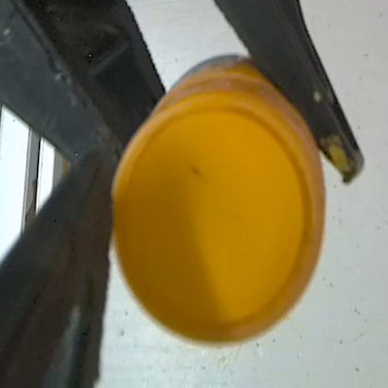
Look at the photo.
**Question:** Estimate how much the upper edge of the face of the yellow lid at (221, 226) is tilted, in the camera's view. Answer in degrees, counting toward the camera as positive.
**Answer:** 18

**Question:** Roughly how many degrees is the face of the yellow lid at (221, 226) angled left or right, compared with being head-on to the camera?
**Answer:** Left by 7°

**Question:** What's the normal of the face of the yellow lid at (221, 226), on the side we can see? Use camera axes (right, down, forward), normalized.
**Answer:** (-0.16, 0.27, -0.95)

